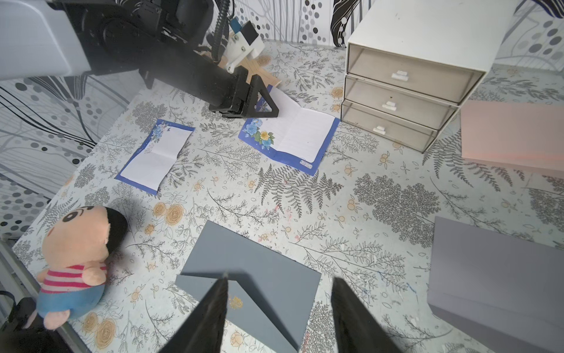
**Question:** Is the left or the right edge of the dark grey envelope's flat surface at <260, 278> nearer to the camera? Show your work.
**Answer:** Normal (right, down, forward): x=-0.21, y=-0.41, z=-0.89
Result: right

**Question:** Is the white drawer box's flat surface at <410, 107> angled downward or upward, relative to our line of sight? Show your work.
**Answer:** Normal (right, down, forward): x=-0.56, y=0.78, z=-0.29
Result: down

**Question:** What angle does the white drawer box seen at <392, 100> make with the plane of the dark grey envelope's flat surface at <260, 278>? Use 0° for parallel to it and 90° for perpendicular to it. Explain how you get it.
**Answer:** Ends: left <343, 83>; right <450, 120>
Axis, right to left (right, down, forward): x=-0.81, y=-0.46, z=0.36
Other normal: x=-0.21, y=-0.41, z=-0.89
Result: 2 degrees

